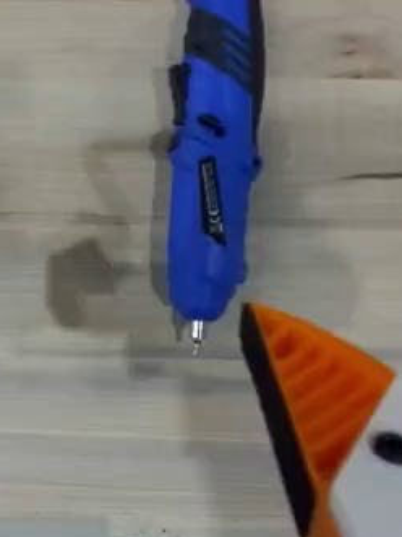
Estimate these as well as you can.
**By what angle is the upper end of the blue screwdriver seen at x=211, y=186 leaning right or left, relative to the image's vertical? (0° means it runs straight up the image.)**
5° right

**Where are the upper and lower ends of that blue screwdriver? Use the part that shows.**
x=228, y=0 and x=196, y=354

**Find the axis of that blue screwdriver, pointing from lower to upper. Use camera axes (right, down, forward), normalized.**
(0.09, -0.99, -0.07)

